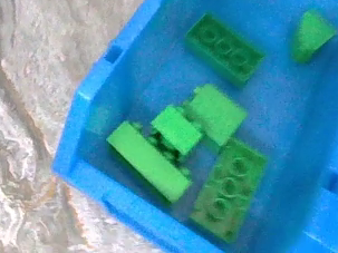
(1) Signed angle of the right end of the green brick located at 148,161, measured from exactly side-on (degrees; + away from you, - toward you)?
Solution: -6
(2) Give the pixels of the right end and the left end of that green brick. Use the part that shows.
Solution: 183,193 and 114,129
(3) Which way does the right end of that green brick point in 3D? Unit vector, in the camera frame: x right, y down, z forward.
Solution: x=0.76, y=0.64, z=-0.12
